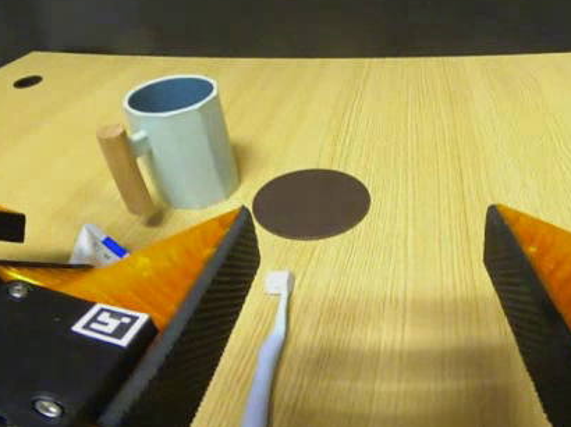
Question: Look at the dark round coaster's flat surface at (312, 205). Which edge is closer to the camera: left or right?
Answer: Right

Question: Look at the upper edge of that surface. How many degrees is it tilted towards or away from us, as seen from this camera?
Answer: 44° away

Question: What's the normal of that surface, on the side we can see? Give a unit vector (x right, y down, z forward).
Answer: (-0.16, -0.67, -0.72)

